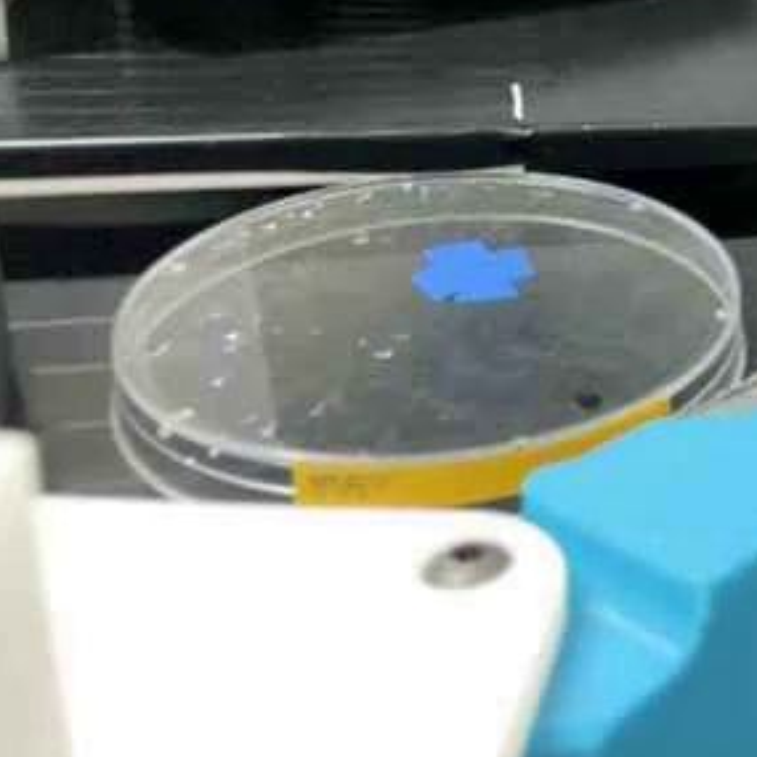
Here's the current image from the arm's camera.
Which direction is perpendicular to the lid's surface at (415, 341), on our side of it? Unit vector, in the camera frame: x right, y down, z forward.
x=-0.07, y=-0.82, z=-0.57
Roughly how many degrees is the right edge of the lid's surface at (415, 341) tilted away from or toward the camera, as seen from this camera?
toward by 5 degrees
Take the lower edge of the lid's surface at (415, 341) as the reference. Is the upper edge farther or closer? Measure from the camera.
farther
